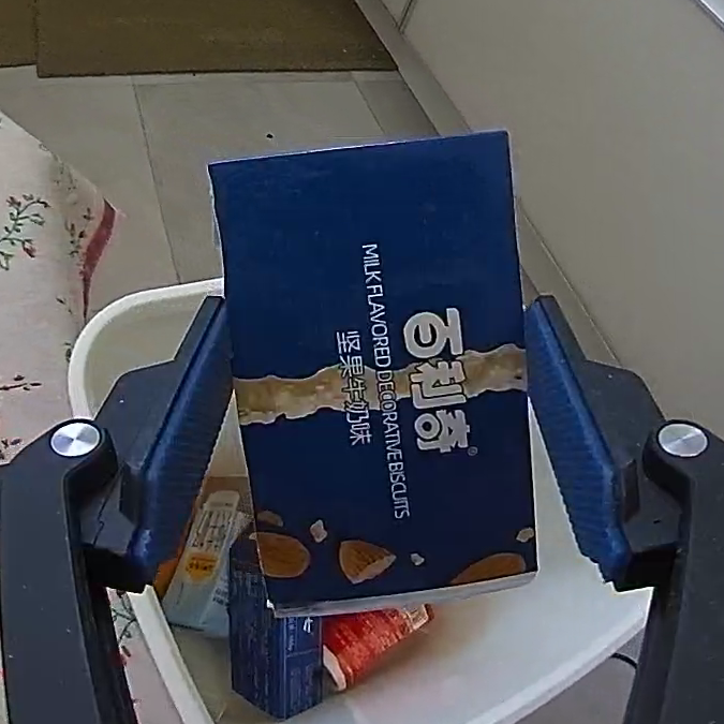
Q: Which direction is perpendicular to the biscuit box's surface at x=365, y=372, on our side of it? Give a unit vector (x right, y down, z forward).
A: [0.02, 0.17, -0.99]
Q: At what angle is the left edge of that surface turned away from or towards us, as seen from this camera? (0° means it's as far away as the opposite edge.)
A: towards by 1°
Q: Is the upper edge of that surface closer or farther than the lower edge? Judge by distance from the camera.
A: closer
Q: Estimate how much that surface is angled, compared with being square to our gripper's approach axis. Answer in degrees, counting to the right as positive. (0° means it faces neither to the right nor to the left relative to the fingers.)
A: 2
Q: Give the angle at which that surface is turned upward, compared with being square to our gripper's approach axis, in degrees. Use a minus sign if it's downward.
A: 24
